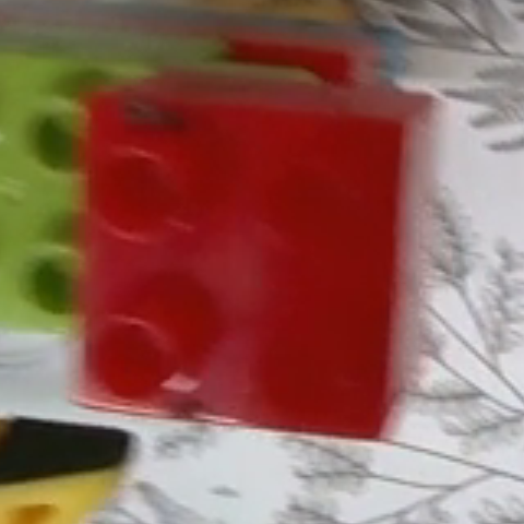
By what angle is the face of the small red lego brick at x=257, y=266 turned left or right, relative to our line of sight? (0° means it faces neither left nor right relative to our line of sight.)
13° left
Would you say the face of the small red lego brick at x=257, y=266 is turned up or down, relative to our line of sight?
Down
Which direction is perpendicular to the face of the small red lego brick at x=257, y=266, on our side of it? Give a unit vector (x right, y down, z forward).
[-0.22, 0.23, -0.95]
